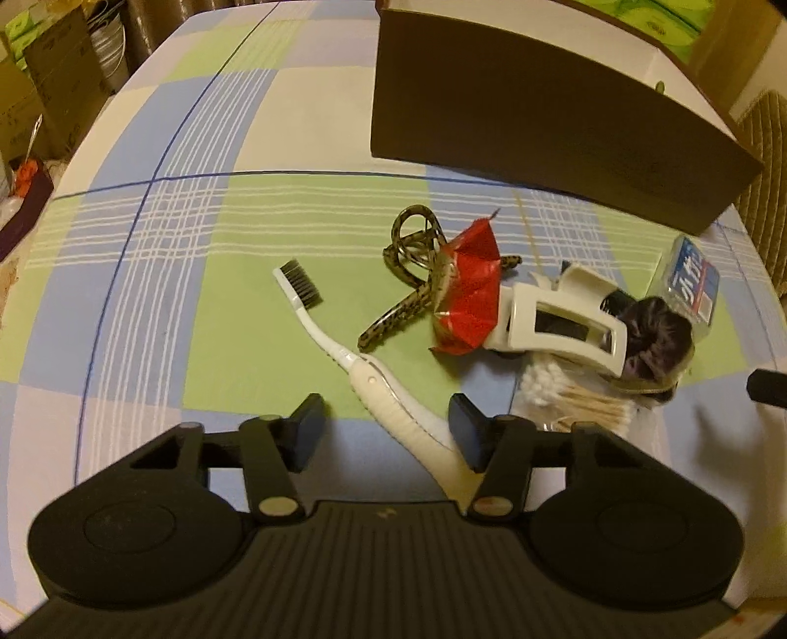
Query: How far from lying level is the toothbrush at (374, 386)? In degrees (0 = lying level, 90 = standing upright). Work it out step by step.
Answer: Ends: upper (272, 270); lower (480, 495)
Axis, lower to upper (right, down, forward): x=-0.67, y=-0.66, z=0.34
Up: x=0.11, y=-0.41, z=-0.91
Result: 6°.
